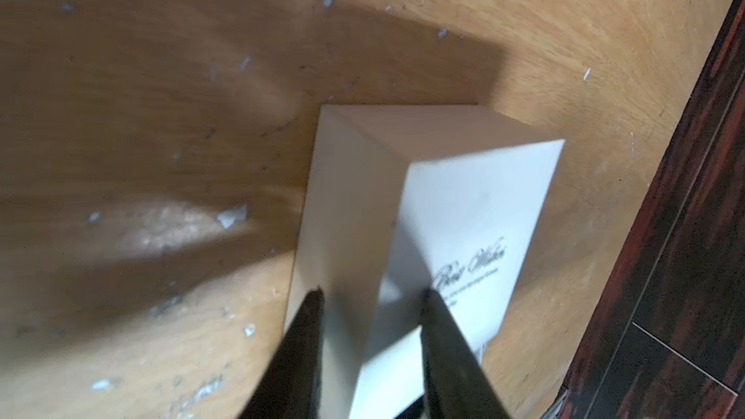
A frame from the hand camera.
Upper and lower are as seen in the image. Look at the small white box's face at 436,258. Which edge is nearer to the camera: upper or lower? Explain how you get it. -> Normal (right, down, forward): x=0.61, y=0.49, z=-0.62
Result: upper
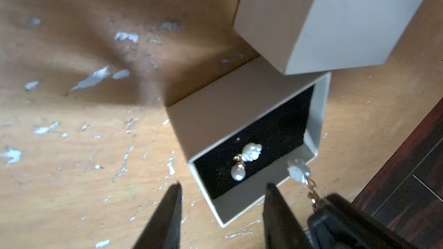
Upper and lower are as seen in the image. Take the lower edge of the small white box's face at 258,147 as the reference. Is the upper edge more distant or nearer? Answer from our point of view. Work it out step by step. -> Normal (right, down, forward): x=0.46, y=0.68, z=-0.57
Result: nearer
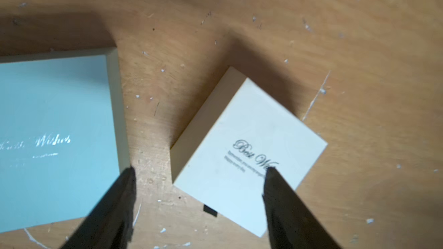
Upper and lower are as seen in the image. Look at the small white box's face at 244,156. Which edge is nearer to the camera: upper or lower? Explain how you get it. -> Normal (right, down, forward): x=0.27, y=0.42, z=-0.87
Result: upper
